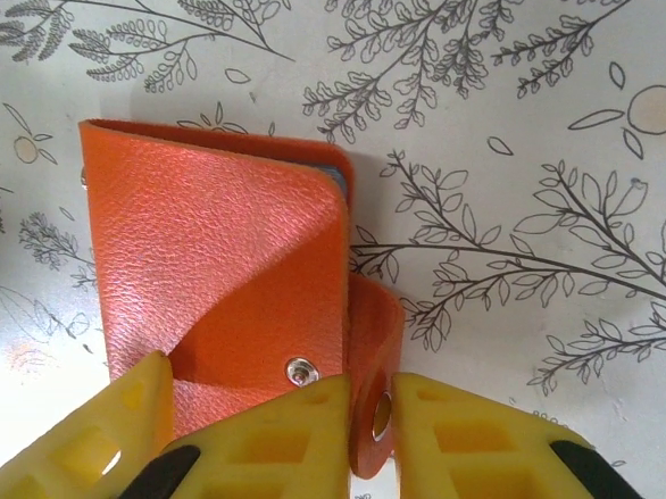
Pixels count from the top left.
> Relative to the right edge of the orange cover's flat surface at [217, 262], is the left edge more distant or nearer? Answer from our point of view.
More distant.
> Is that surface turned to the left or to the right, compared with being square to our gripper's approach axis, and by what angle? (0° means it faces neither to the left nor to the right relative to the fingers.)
19° left.
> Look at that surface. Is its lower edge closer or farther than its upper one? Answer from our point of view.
Farther.
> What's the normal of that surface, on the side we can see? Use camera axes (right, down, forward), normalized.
[-0.39, 0.34, -0.86]
